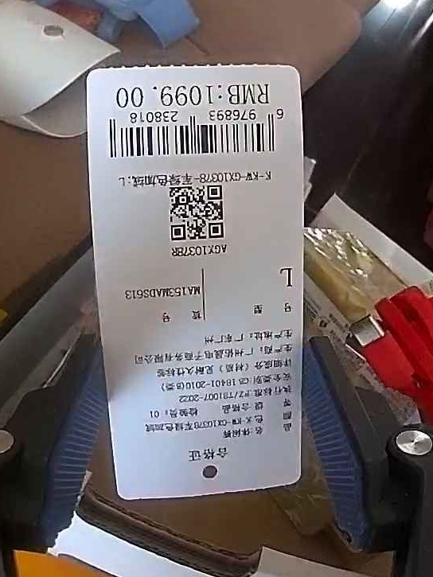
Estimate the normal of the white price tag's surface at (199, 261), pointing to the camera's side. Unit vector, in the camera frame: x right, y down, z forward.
(0.15, 0.23, -0.96)
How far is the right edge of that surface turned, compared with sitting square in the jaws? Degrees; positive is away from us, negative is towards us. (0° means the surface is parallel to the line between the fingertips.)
6
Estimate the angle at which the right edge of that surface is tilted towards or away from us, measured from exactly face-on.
Away by 7 degrees.
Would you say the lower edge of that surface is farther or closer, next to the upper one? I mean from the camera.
Farther.
